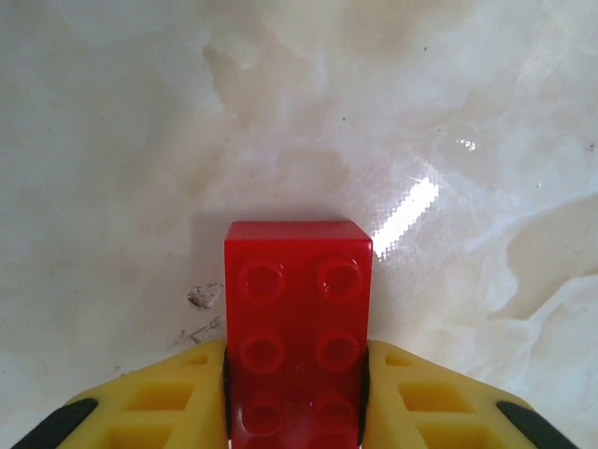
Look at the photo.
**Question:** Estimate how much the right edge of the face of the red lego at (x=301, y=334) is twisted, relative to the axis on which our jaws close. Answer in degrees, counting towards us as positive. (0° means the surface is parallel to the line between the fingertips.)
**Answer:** -2

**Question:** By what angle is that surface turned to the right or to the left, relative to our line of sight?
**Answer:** Right by 4°.

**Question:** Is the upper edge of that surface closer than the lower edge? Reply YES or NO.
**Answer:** YES

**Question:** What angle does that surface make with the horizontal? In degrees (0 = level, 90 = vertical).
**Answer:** 3°.

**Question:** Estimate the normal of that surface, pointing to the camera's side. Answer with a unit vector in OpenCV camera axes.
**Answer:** [0.05, 0.17, -0.98]

